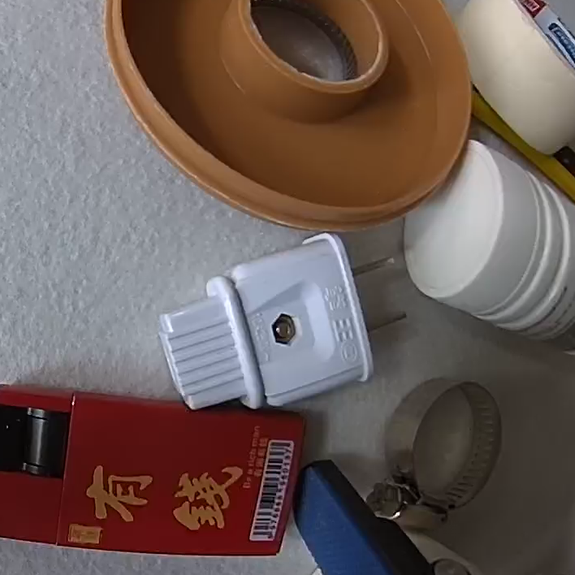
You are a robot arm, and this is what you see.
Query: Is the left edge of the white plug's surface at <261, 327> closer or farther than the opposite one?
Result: Closer.
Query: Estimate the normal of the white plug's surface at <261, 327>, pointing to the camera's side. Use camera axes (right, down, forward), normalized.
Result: (0.28, -0.03, -0.96)
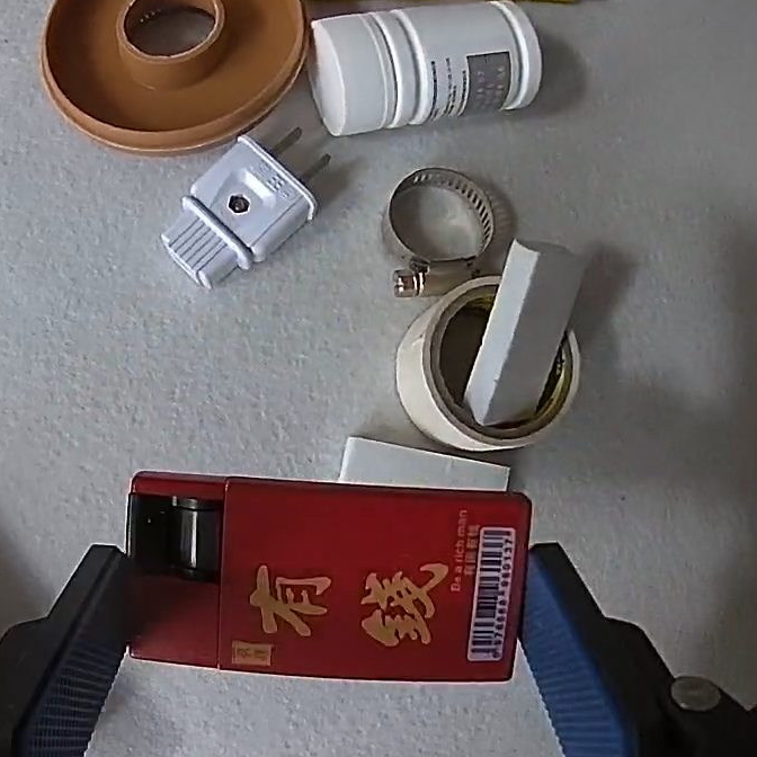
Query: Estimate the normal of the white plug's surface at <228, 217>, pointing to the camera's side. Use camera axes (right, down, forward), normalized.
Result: (0.12, -0.05, -0.99)
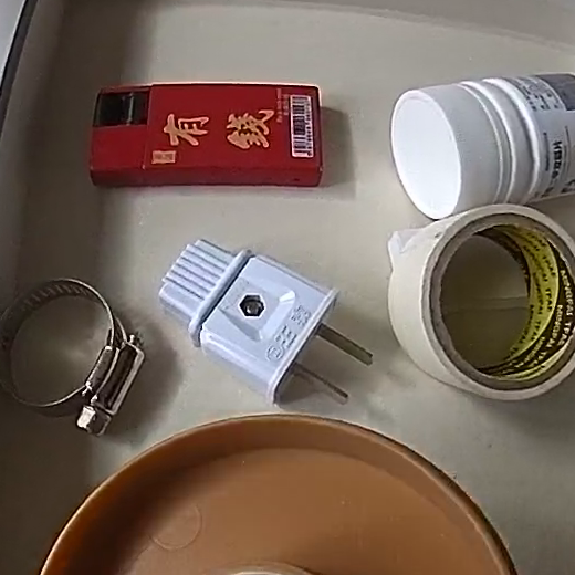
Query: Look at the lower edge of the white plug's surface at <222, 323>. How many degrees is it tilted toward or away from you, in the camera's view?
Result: Toward by 22 degrees.
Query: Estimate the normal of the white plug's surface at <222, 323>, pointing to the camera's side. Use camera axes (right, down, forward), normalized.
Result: (-0.01, -0.43, -0.91)
